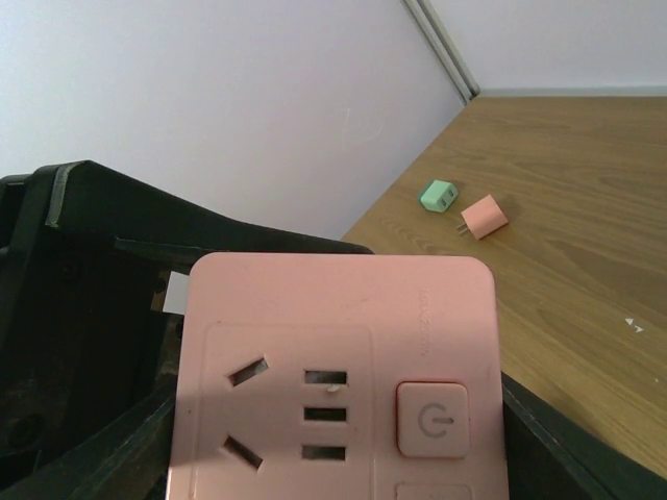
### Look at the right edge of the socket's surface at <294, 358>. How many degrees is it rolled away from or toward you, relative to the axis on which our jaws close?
toward me by 2 deg

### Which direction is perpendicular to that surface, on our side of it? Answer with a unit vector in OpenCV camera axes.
[-0.04, -0.23, -0.97]

